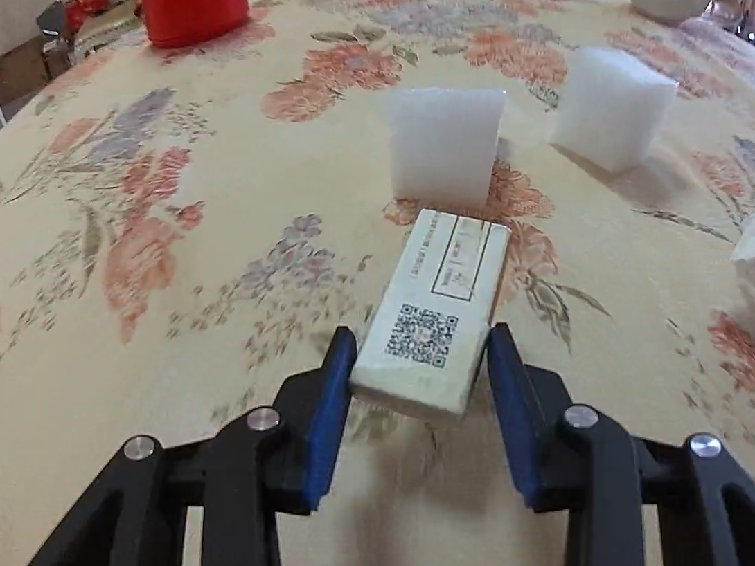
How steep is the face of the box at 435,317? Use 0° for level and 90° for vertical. 3 degrees
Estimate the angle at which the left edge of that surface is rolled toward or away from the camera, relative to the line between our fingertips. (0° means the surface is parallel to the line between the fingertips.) 0 degrees
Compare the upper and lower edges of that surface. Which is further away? upper
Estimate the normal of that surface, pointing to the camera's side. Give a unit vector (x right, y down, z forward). (-0.07, -0.58, -0.81)
